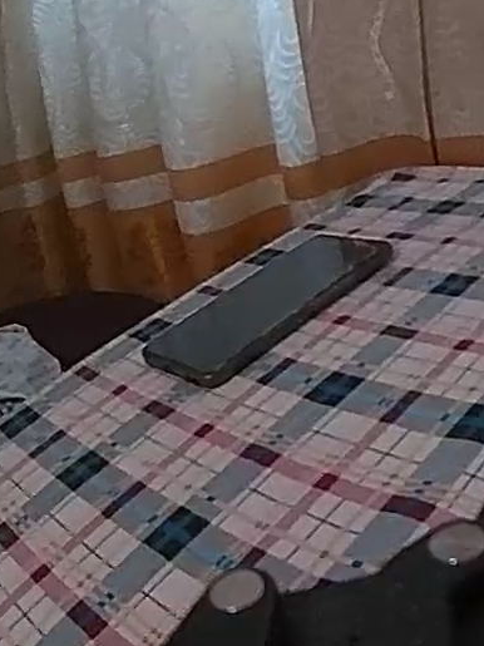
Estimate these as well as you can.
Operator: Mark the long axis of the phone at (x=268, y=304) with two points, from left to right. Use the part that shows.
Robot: (x=155, y=379) and (x=384, y=232)
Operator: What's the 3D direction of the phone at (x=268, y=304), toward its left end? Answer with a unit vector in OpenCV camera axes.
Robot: x=-0.77, y=0.47, z=-0.44
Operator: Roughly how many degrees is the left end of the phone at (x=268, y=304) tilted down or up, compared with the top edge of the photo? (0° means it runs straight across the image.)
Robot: 33 degrees down
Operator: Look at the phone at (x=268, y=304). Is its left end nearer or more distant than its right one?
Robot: nearer
